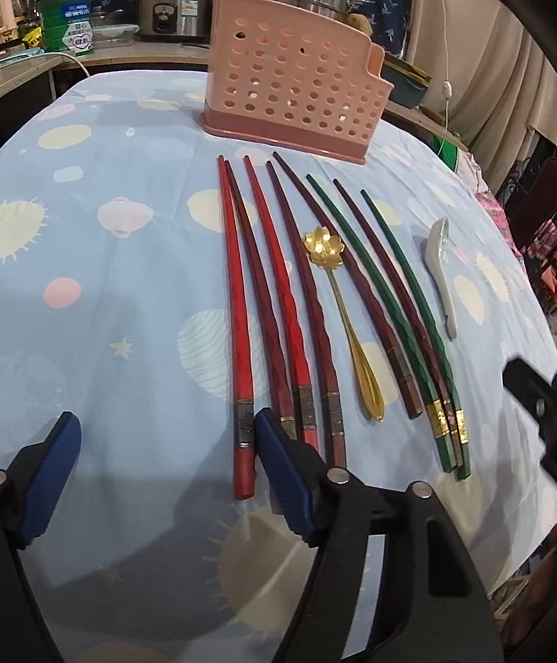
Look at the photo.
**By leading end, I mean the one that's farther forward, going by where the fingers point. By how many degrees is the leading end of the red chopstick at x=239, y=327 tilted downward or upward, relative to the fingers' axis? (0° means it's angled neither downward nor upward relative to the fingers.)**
up by 44 deg

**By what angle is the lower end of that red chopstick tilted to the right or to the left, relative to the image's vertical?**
right by 4 deg

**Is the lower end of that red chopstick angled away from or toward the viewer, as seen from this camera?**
toward

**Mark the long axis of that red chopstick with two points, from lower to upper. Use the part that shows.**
x=243, y=499 and x=220, y=156

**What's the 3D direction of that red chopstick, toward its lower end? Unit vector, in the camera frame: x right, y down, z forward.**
(0.12, 0.86, -0.50)

